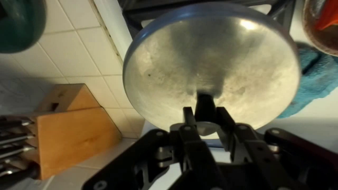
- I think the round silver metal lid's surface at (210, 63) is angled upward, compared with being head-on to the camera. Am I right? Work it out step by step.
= Normal (right, down, forward): (-0.11, 0.70, -0.70)
Result: No
